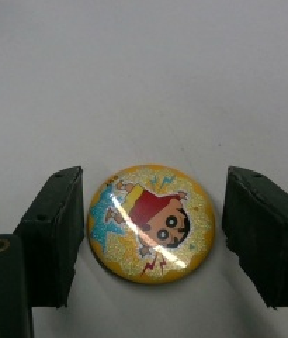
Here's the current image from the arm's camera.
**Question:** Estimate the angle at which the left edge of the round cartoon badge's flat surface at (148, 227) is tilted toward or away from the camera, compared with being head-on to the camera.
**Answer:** 3° toward.

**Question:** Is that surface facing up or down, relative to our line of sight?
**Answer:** Up.

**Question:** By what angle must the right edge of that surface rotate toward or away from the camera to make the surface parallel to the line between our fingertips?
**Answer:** Turn it 1° away from the camera.

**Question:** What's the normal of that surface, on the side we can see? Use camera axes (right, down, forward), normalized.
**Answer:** x=0.03, y=-0.51, z=-0.86

